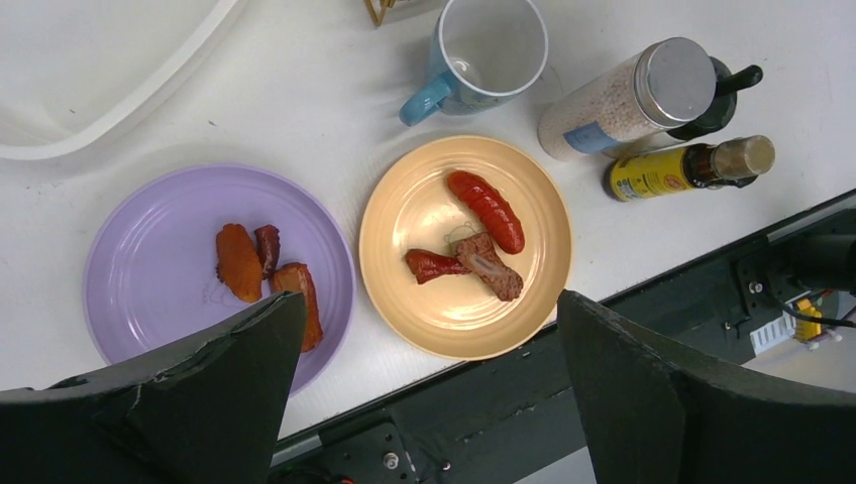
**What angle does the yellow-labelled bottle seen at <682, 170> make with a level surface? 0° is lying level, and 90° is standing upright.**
84 degrees.

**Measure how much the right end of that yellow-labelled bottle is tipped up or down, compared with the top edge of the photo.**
9 degrees up.

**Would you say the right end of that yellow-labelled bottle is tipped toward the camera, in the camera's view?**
Yes.

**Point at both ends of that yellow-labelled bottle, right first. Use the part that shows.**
<775, 155> and <604, 183>

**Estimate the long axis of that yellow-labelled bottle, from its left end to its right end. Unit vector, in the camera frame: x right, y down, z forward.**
(0.33, 0.01, -0.94)

